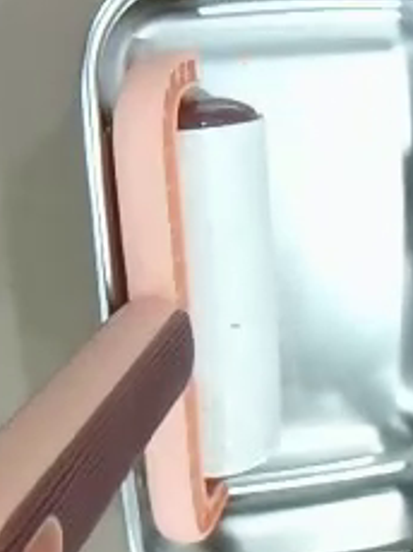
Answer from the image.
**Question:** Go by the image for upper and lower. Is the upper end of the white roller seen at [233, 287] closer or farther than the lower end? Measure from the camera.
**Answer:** Closer.

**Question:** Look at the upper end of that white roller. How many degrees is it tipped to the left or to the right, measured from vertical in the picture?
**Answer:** 5° left.

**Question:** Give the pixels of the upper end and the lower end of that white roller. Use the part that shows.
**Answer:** [217, 101] and [247, 474]

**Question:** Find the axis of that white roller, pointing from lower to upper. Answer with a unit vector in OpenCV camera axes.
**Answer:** x=-0.09, y=-0.95, z=-0.31

